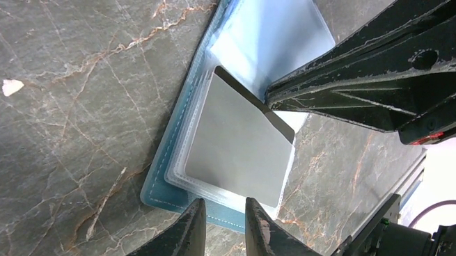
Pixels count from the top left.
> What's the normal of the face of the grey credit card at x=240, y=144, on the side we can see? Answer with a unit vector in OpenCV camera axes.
x=0.74, y=0.00, z=-0.67
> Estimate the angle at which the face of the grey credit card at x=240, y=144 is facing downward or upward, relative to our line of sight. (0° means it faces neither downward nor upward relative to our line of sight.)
downward by 4 degrees
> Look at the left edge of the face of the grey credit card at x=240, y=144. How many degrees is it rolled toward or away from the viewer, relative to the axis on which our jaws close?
toward the viewer by 48 degrees
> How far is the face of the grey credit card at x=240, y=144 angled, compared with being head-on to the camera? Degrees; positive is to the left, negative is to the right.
-51
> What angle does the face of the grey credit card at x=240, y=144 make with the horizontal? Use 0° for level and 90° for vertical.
6 degrees
